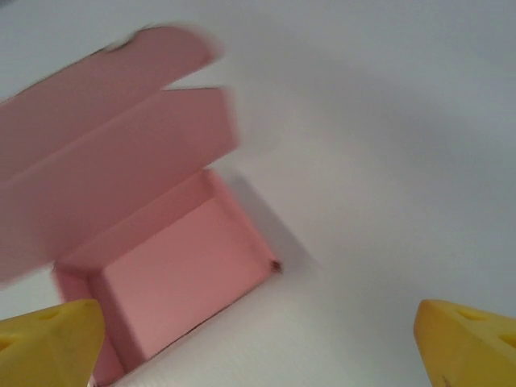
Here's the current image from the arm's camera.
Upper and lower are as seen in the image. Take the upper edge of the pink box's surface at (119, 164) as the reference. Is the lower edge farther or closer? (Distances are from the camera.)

Farther.

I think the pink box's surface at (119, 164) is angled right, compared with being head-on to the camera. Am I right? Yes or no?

Yes.

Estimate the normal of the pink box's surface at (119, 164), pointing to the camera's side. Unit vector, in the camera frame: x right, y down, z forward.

x=0.57, y=0.71, z=-0.42

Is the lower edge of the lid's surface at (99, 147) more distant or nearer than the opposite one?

More distant.

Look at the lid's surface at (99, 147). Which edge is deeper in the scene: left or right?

The right edge.

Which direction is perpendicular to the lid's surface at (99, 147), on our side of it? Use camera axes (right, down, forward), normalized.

x=0.56, y=0.70, z=-0.43

